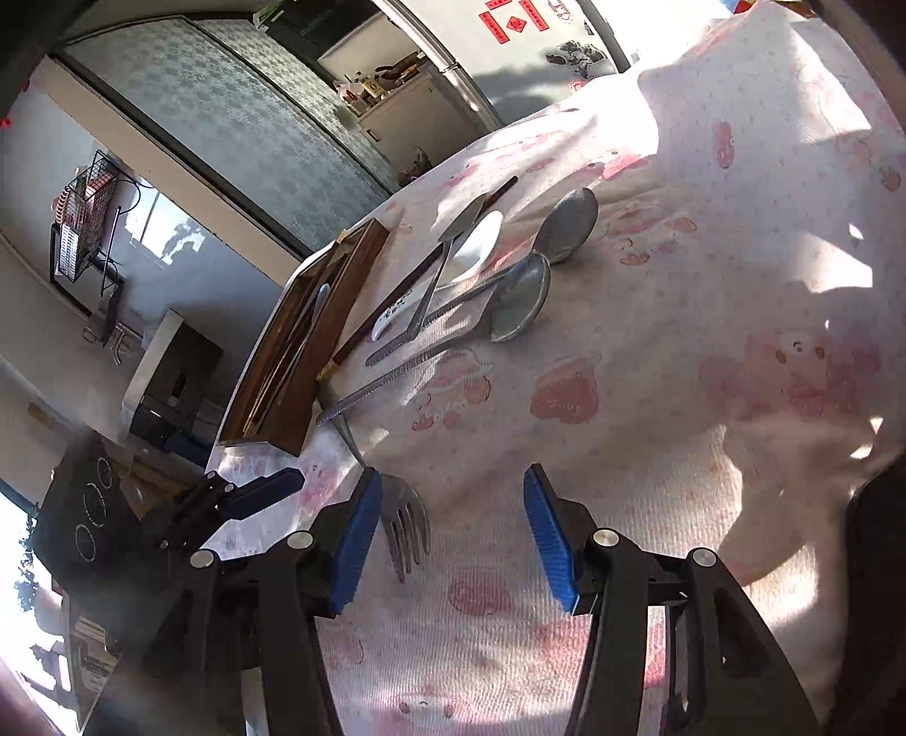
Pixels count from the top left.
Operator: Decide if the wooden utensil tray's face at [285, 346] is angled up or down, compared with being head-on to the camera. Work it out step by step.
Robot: Normal (right, down, forward): x=-0.61, y=-0.48, z=-0.63
Result: Up
